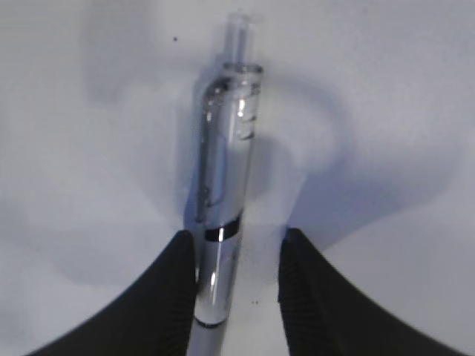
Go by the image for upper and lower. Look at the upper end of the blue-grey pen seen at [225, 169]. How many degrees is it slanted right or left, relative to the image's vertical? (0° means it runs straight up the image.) Right by 6 deg.
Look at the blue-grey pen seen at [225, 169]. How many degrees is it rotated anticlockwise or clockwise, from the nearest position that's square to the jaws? Clockwise by 6 deg.
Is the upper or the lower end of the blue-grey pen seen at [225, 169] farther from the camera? The lower end.
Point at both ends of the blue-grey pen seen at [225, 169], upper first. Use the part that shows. [241, 15] and [208, 327]
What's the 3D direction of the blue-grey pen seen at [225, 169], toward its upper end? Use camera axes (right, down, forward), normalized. (0.11, -0.94, -0.33)
